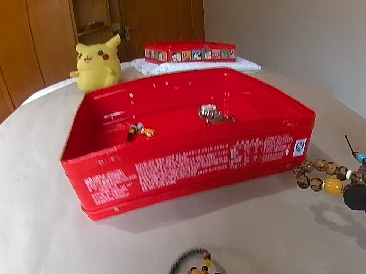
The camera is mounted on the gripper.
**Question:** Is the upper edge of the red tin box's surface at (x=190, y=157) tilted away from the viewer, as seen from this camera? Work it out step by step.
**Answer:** Normal (right, down, forward): (0.27, 0.42, -0.87)
Result: no

